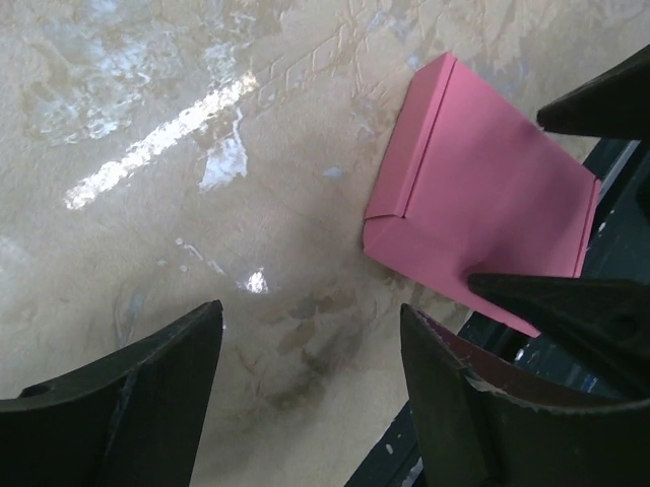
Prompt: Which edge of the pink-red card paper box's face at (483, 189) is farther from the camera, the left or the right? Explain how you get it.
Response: Normal (right, down, forward): x=0.42, y=-0.02, z=-0.91
Result: right

